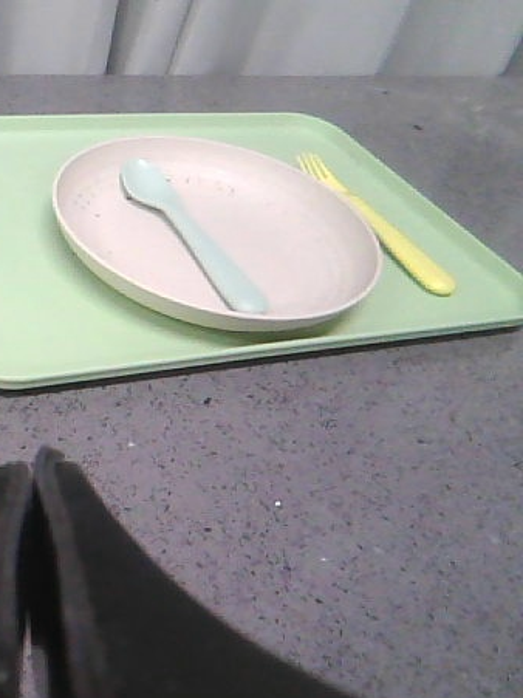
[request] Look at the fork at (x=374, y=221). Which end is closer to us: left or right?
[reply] right
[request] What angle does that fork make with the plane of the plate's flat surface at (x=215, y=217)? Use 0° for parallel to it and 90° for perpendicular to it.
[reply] 2 deg
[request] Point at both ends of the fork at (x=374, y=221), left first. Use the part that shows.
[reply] (x=303, y=151) and (x=450, y=294)
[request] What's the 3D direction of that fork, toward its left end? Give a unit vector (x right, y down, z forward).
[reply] (-0.41, -0.65, 0.65)
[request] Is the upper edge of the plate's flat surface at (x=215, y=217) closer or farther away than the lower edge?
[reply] farther away
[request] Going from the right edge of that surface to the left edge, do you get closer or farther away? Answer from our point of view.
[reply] closer
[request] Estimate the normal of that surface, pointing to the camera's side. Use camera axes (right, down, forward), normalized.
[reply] (0.30, -0.74, -0.60)
